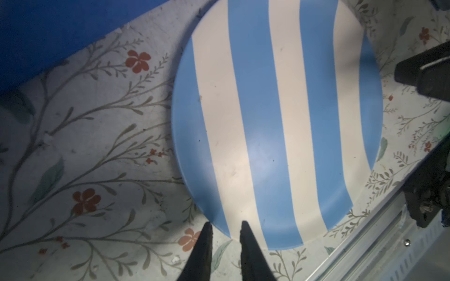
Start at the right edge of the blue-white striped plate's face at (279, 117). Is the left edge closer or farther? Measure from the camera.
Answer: Closer.
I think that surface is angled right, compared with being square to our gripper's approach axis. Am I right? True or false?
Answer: True.
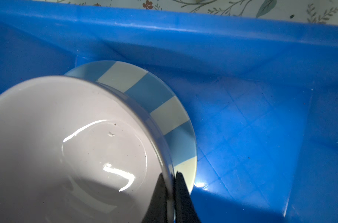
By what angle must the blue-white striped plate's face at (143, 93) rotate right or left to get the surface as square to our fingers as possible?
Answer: Turn it 8° right.
